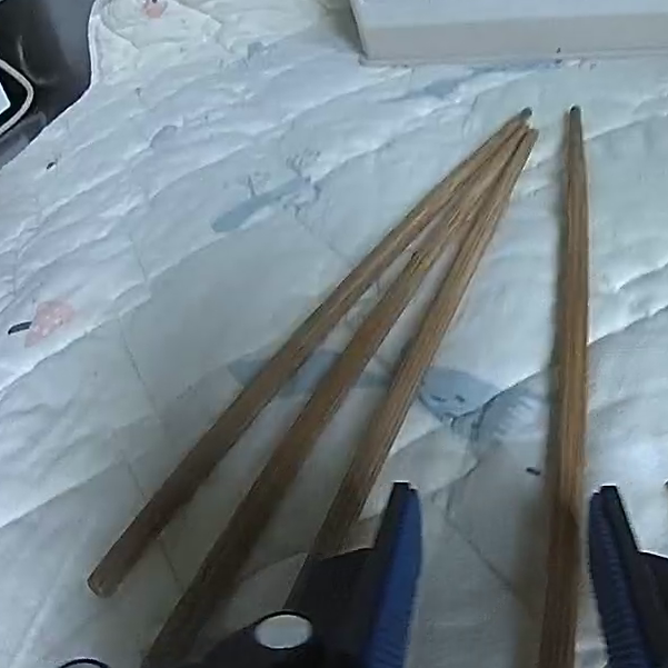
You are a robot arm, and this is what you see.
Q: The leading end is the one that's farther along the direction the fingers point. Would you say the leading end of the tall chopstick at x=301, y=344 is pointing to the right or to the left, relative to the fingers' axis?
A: right
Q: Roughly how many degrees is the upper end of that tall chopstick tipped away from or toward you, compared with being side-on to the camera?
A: 29° away
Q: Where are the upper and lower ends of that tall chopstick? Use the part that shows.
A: x=528, y=110 and x=93, y=591
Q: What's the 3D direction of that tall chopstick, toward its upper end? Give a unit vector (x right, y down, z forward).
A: x=0.61, y=-0.67, z=0.42
